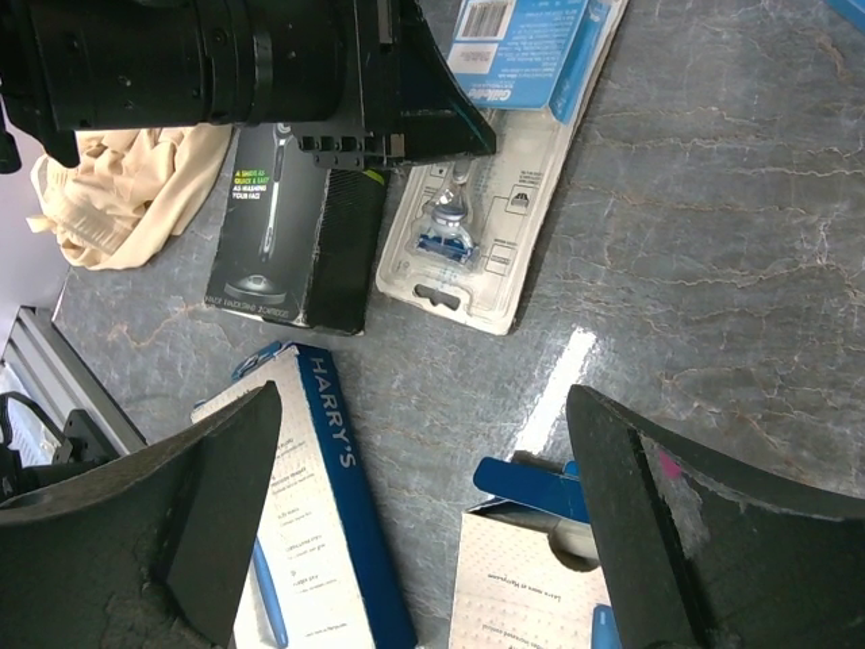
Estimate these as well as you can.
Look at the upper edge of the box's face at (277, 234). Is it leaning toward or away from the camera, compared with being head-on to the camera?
Away from the camera.
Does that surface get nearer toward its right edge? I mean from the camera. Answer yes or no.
Yes.
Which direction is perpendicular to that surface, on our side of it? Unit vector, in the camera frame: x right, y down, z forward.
(-0.54, -0.13, -0.83)
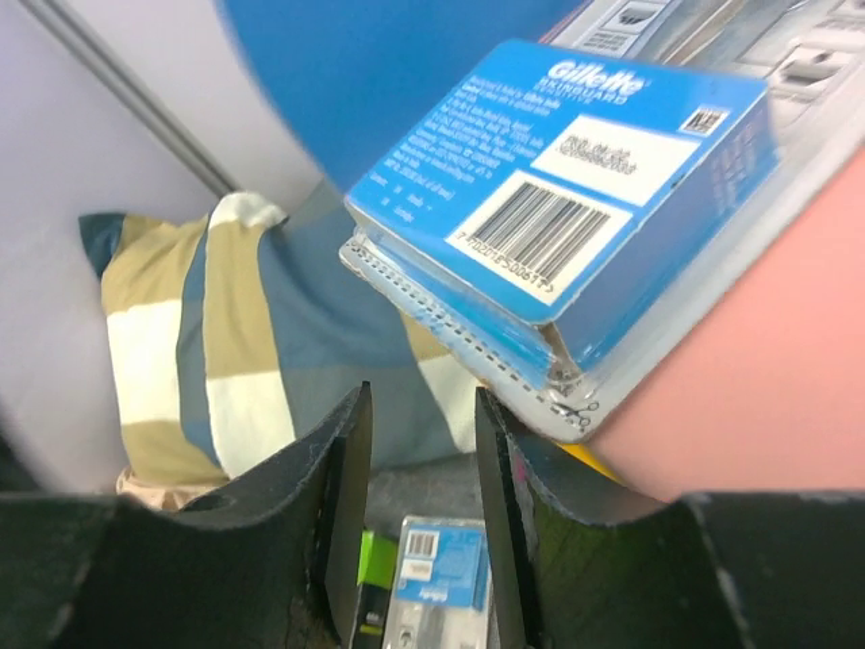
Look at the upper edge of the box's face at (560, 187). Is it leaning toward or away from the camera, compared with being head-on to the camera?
Away from the camera.
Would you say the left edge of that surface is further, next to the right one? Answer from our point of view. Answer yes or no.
Yes.
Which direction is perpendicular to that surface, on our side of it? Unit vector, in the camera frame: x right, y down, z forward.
(-0.39, -0.51, -0.77)
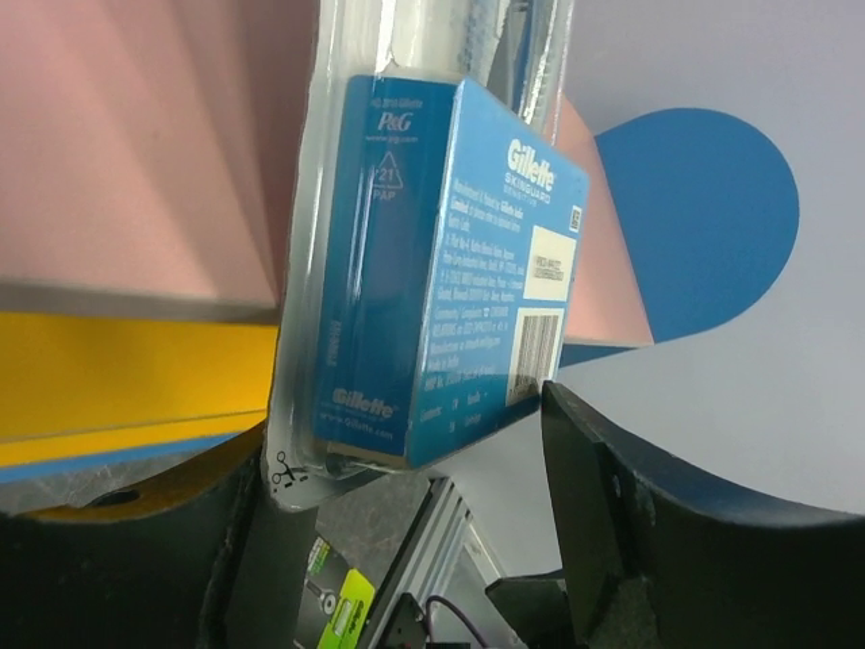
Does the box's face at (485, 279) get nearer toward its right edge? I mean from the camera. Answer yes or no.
No.
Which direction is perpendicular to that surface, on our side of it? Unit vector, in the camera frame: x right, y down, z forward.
(0.85, 0.16, -0.50)
